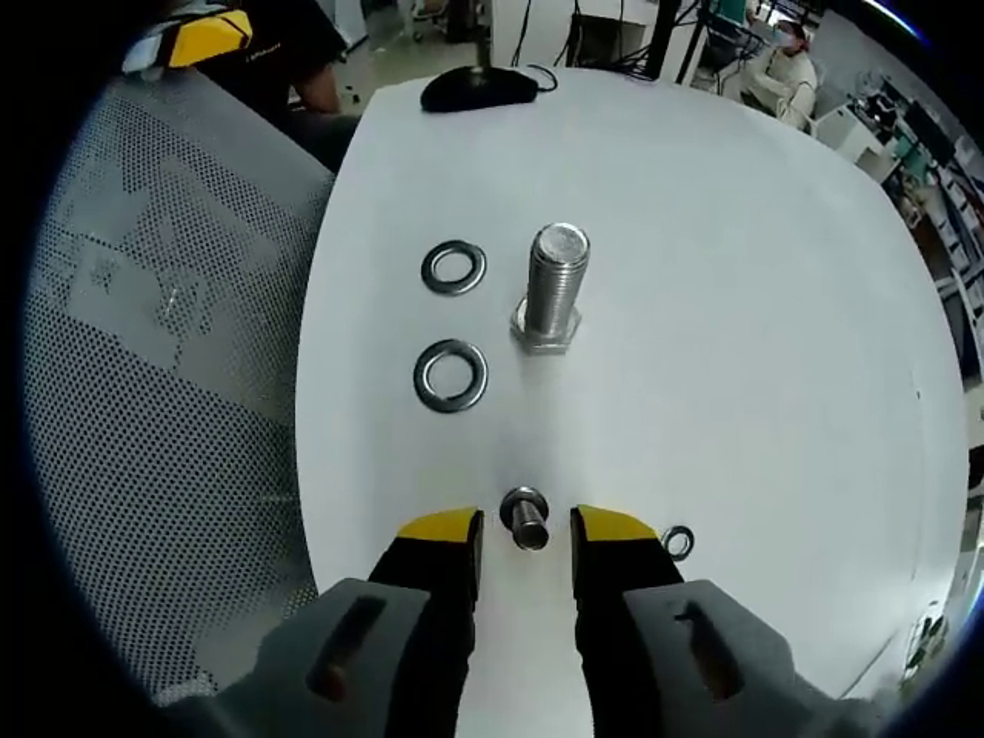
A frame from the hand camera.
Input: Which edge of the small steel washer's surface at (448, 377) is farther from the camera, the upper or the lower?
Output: upper
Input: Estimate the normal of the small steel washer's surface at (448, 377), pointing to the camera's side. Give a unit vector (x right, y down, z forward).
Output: [-0.07, -0.30, -0.95]
